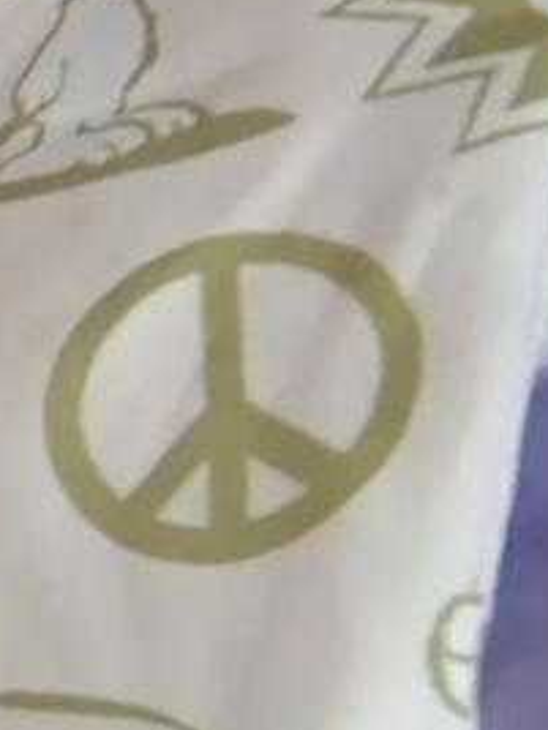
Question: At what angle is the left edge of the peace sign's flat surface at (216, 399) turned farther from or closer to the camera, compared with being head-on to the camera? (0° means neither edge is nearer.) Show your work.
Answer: Normal (right, down, forward): [-0.27, -0.47, -0.84]
Result: farther by 19°

